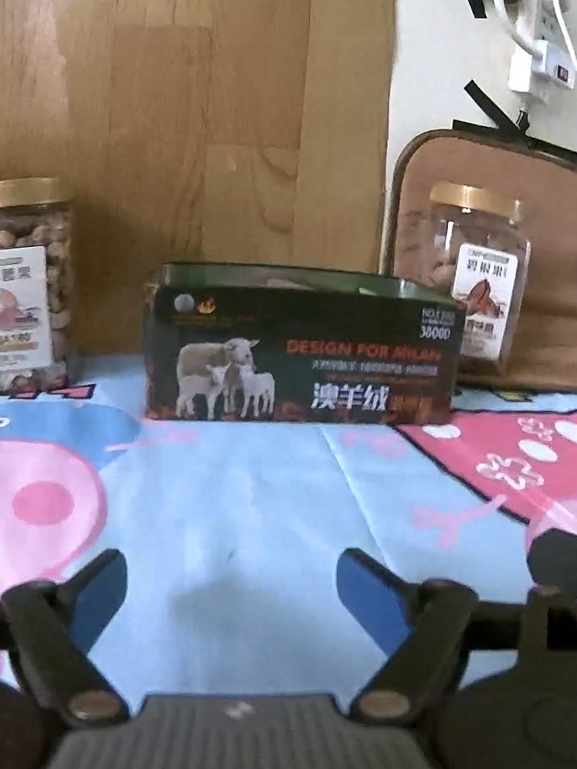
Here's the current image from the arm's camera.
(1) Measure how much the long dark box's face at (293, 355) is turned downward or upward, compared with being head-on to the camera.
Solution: 16 deg down
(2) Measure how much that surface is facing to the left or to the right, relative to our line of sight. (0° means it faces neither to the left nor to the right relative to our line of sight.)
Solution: 9 deg right
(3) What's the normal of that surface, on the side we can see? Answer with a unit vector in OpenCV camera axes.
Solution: [0.15, 0.33, -0.93]
